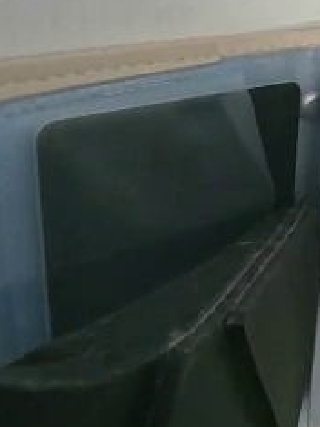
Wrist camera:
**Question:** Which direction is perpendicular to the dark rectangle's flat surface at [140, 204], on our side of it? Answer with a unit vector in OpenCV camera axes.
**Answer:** (0.47, 0.29, -0.83)

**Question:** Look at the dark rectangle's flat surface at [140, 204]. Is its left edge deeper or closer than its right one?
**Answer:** closer

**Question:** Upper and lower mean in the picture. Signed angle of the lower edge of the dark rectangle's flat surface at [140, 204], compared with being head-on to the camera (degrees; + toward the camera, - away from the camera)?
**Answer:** -18

